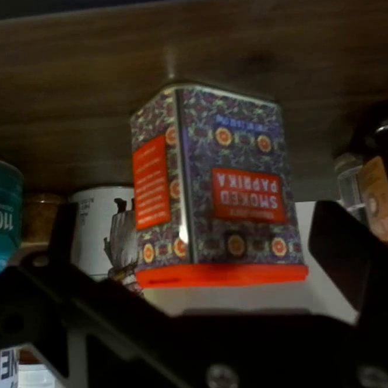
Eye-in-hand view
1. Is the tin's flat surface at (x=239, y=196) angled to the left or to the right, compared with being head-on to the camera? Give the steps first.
Normal (right, down, forward): [0.55, -0.26, -0.79]
Result: right
